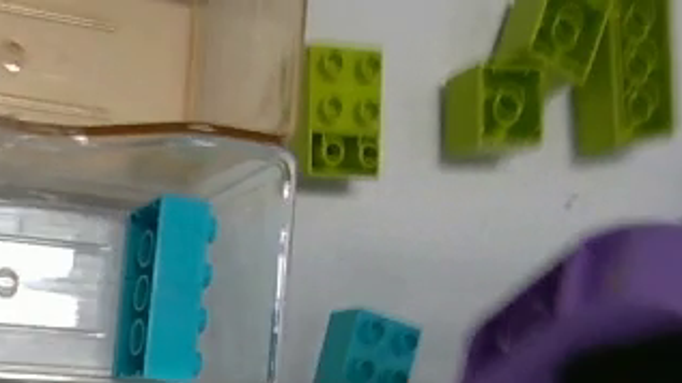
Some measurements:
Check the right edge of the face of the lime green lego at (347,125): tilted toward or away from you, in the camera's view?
Away from me

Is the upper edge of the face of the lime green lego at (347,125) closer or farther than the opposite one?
Farther

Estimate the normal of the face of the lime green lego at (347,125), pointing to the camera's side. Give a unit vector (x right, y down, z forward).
x=0.52, y=-0.15, z=-0.84

